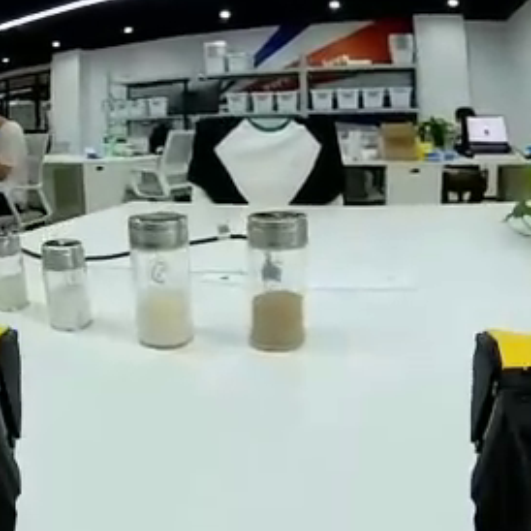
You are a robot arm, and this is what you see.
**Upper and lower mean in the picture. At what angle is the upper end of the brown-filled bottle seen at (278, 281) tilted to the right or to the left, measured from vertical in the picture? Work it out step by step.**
Ends: upper (278, 212); lower (276, 349)
Result: To the right by 1°

